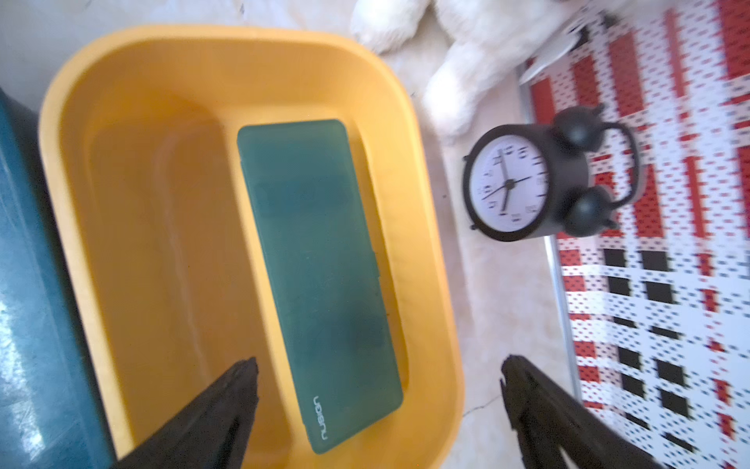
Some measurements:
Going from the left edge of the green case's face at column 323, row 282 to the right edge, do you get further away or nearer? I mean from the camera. further away
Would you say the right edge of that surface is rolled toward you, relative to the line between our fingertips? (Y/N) N
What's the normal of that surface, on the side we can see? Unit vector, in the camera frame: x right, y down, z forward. [0.36, -0.02, -0.93]
